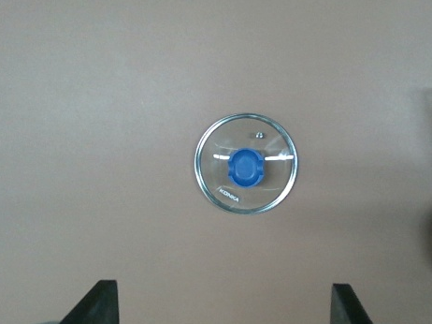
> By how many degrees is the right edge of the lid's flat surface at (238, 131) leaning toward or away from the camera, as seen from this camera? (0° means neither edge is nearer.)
1 degree toward
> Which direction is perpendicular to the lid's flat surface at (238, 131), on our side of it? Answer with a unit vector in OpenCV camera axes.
[-0.08, 0.08, -0.99]
